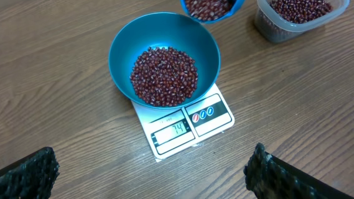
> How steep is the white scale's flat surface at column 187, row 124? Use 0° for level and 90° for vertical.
6°
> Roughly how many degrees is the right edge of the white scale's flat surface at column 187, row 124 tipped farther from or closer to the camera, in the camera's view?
10° farther
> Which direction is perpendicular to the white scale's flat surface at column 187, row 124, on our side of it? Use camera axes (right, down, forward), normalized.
(0.12, -0.25, -0.96)
